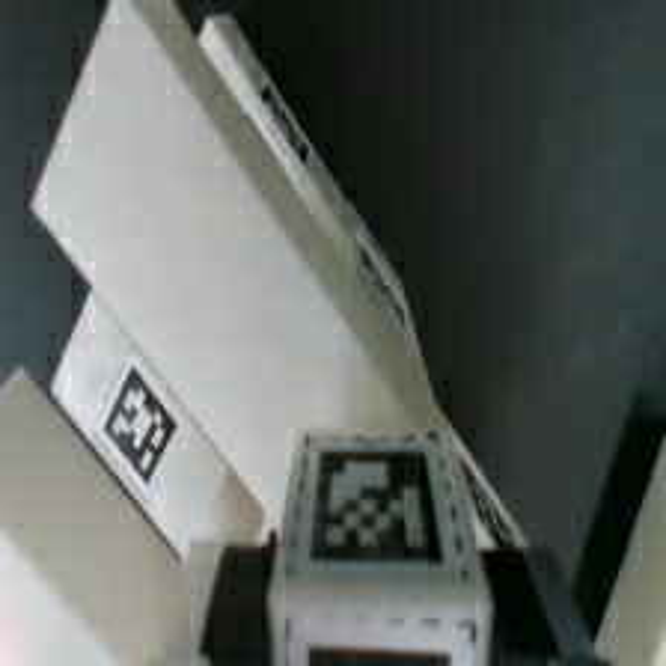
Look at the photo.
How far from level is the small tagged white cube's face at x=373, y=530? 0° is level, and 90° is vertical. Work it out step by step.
Normal (right, down, forward): [-0.02, -0.93, -0.38]
Up: [0.01, 0.31, -0.95]
Result: 86°
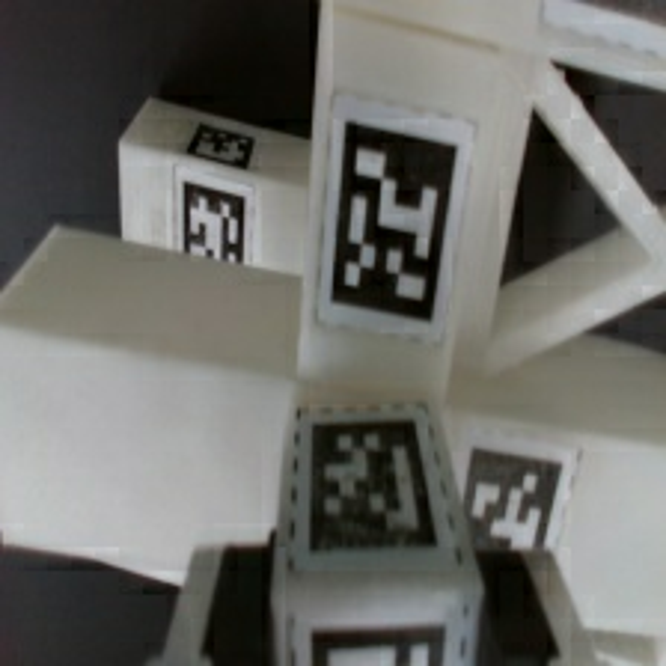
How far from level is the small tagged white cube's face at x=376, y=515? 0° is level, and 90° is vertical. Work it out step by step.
Normal (right, down, forward): [0.03, -0.88, -0.47]
Up: [-0.01, 0.49, -0.87]
Result: 89°
